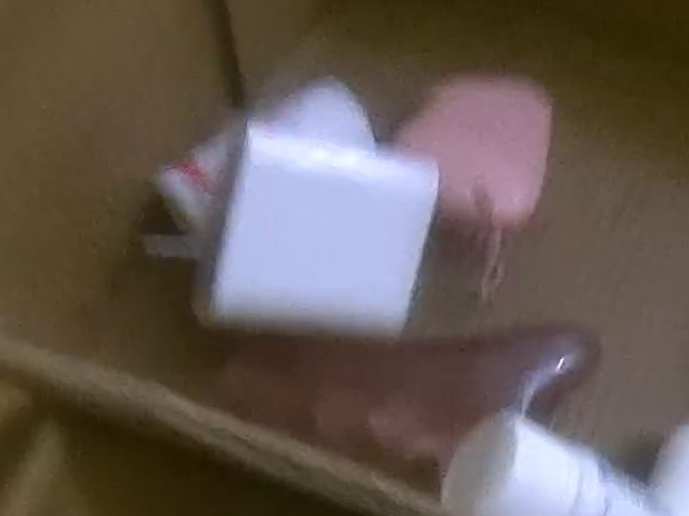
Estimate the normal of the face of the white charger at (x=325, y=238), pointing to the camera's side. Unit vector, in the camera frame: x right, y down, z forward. x=0.34, y=0.04, z=-0.94
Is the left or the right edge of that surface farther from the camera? right
